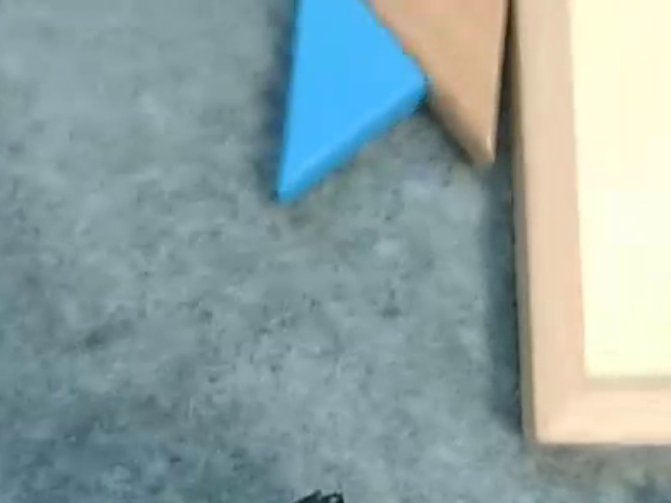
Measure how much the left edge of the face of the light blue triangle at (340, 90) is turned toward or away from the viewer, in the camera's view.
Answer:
Toward by 1 degree
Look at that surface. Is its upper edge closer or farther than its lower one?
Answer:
Farther
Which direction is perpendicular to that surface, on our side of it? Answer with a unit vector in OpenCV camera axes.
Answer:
x=0.02, y=-0.24, z=-0.97
